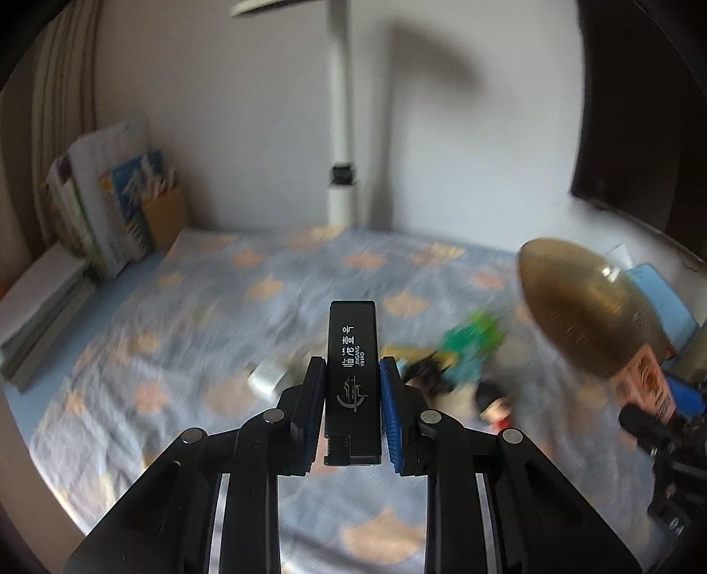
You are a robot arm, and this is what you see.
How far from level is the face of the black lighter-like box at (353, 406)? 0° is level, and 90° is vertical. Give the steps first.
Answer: Normal (right, down, forward): [0.00, -0.65, -0.76]
Up: [-0.01, -0.79, -0.62]
Result: 11 degrees
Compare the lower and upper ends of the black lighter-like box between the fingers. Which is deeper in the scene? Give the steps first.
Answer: Ends: upper (354, 301); lower (351, 466)
Axis, lower to upper (right, down, forward): [0.01, -0.76, 0.65]
Result: Upper
